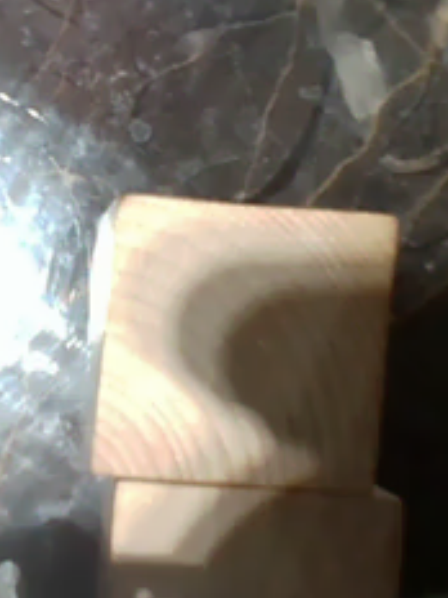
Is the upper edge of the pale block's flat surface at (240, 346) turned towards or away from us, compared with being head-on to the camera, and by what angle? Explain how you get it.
Normal (right, down, forward): [0.12, 0.00, -0.99]
Result: Towards us by 2°

